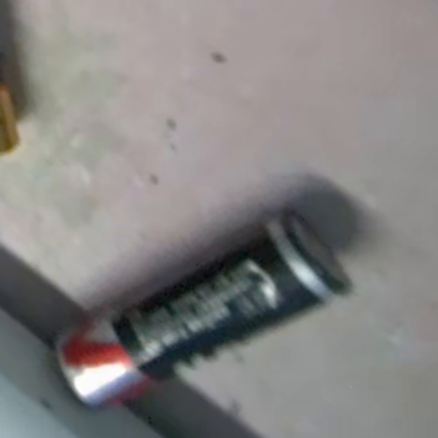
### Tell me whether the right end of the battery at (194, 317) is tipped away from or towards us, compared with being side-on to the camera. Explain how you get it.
Ends: right (327, 247); left (68, 382)
Axis, left to right (right, down, forward): [0.79, -0.53, -0.32]
Result: towards

